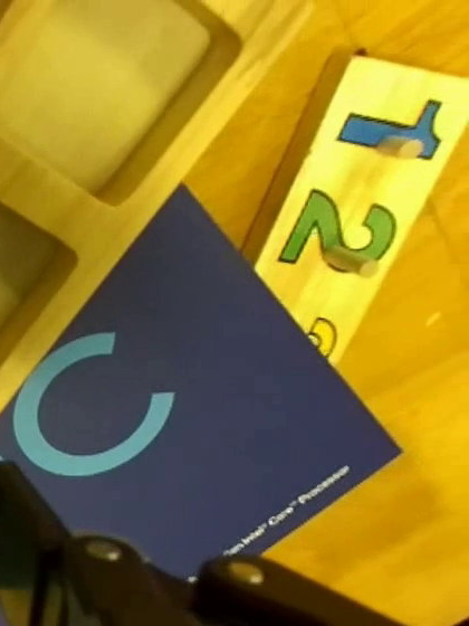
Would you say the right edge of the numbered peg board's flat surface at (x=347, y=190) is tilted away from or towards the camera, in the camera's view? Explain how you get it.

Normal (right, down, forward): x=0.48, y=0.36, z=-0.80
Result: Away

